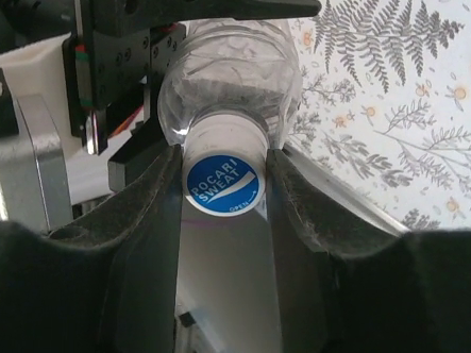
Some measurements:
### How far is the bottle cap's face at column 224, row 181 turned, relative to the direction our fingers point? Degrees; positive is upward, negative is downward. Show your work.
Normal (right, down, forward): [0.01, 0.51, -0.86]
Fingers: [0.00, -0.87, 0.50]
Result: 30

